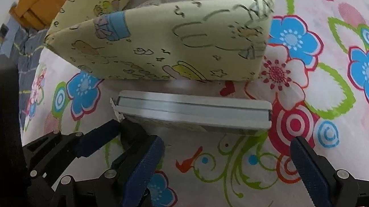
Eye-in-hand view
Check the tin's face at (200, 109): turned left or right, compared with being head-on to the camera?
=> Left.
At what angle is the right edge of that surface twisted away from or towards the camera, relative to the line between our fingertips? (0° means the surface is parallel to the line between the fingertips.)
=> 4 deg towards.
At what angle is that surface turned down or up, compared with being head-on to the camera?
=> 11 deg up.
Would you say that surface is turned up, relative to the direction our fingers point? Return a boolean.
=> True
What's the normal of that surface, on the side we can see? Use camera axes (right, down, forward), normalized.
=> [-0.29, -0.23, -0.93]
